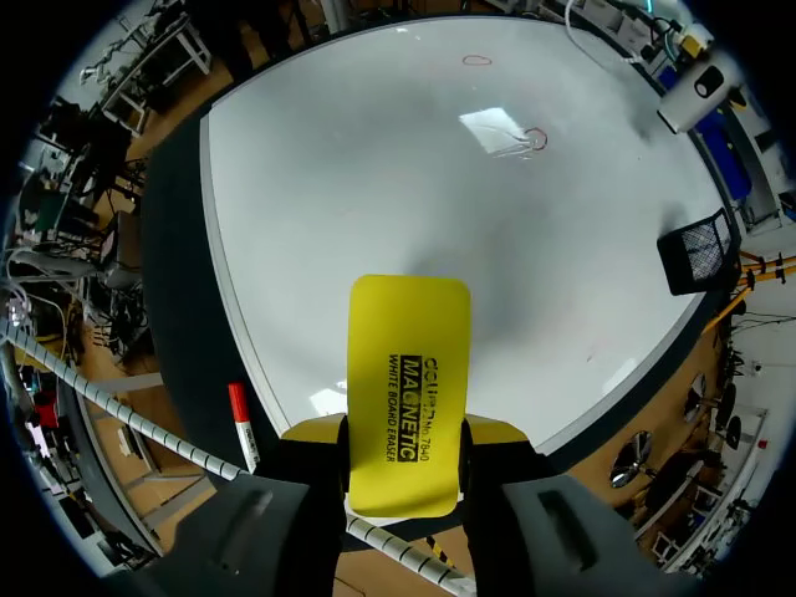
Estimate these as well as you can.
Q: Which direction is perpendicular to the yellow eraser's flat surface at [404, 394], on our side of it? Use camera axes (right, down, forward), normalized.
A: (0.02, -0.18, -0.98)
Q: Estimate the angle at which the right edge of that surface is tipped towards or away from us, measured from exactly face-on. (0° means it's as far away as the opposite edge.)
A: away from us by 3 deg
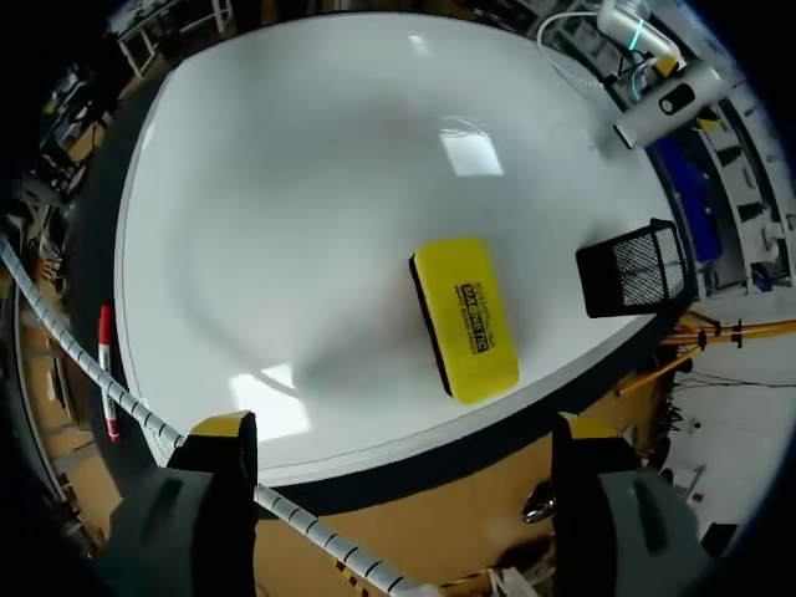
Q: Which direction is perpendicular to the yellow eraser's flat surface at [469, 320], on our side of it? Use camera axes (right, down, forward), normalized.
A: (0.11, -0.10, -0.99)
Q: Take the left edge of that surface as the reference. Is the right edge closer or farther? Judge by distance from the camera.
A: farther
